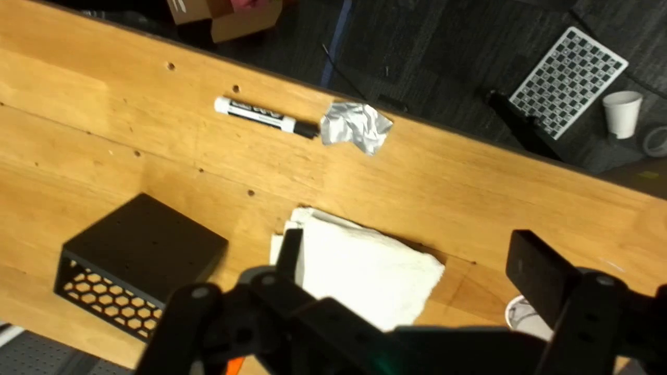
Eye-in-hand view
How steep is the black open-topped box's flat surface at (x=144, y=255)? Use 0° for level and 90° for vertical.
89 degrees
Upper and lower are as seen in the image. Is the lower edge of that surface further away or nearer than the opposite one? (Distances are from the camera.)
nearer
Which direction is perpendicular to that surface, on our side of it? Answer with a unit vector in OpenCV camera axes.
x=0.47, y=-0.74, z=-0.48
